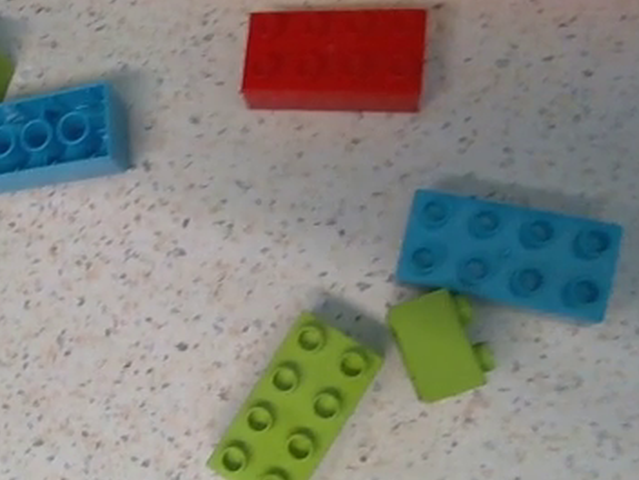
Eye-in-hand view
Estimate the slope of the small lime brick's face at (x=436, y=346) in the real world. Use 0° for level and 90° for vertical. 1°
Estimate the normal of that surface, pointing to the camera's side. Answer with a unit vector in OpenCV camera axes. (-0.08, -0.19, -0.98)
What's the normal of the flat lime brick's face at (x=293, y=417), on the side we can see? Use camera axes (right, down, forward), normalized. (-0.07, -0.20, -0.98)
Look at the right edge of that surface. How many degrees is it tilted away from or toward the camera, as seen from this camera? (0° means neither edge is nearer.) 6° toward
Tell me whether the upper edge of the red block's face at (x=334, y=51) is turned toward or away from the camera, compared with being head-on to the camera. away
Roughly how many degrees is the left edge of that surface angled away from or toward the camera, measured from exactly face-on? 4° away
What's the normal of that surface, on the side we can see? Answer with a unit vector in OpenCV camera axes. (-0.07, -0.17, -0.98)
